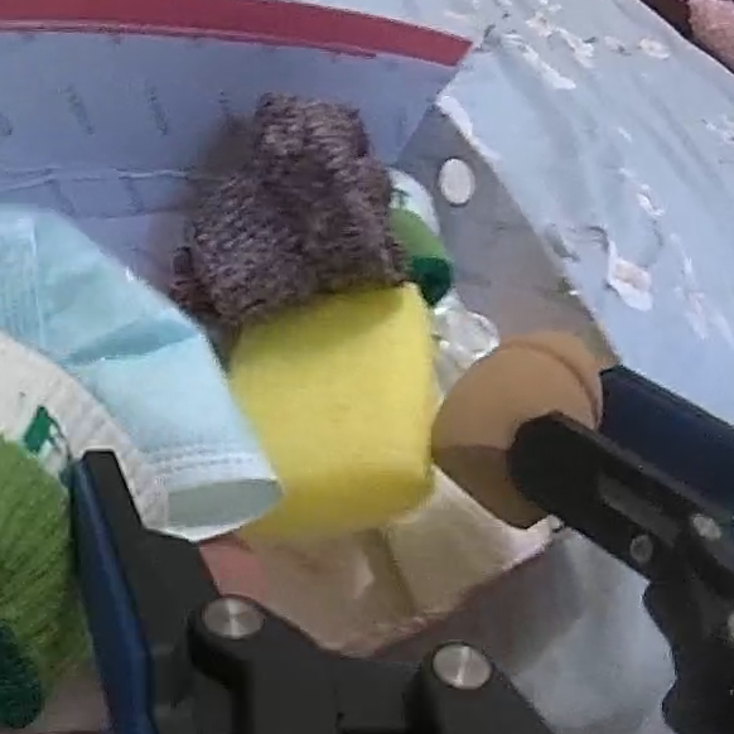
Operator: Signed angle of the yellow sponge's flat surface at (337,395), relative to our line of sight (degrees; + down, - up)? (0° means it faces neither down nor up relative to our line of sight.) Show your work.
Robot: Normal (right, down, forward): x=-0.15, y=-0.60, z=-0.79
Result: -36
